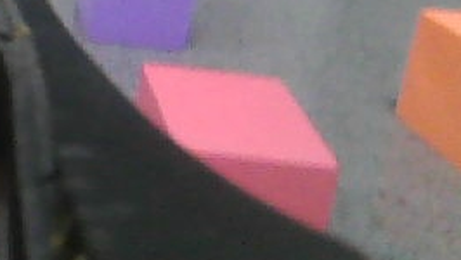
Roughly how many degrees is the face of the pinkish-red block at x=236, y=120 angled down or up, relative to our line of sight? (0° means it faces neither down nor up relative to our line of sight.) 60° up
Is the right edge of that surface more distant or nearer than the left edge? More distant
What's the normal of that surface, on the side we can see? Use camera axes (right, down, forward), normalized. (0.22, -0.84, -0.49)
